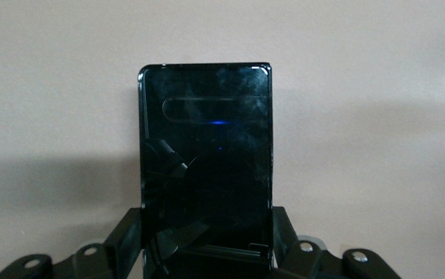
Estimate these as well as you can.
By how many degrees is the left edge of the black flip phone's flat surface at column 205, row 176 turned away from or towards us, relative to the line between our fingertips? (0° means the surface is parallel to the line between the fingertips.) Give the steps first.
Normal (right, down, forward): x=-0.04, y=0.10, z=-0.99
Line between the fingertips: x=1.00, y=-0.02, z=-0.01
Result: 1 degree away from us
